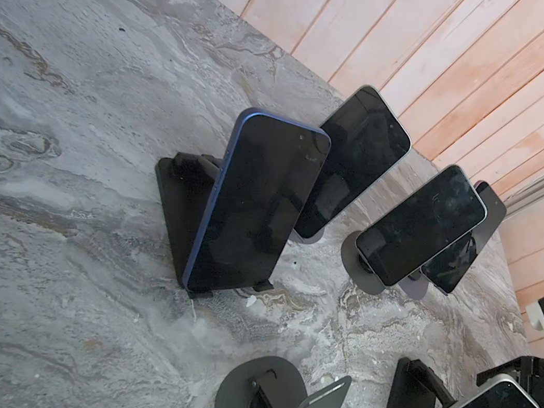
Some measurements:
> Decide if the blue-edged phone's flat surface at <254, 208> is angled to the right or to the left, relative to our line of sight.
right
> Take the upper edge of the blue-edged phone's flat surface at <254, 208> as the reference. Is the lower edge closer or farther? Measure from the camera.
farther
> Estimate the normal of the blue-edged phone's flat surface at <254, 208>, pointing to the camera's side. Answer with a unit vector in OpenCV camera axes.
(0.39, 0.59, -0.71)
